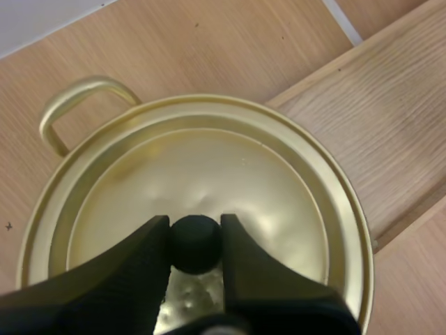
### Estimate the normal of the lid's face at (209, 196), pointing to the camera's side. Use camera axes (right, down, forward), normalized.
[0.09, -0.09, -0.99]

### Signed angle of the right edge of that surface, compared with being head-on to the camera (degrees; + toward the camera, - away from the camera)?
-3

